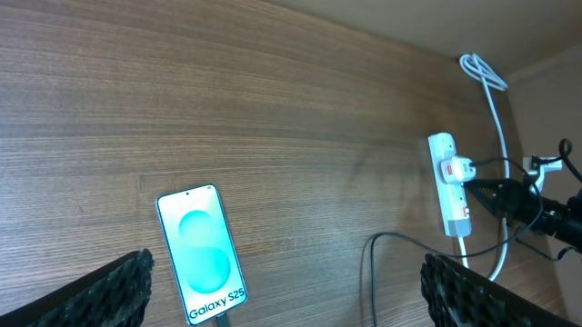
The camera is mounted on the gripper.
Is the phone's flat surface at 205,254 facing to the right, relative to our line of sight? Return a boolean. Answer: True
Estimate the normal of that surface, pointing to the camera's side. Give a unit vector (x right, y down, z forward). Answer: [0.45, -0.22, -0.86]
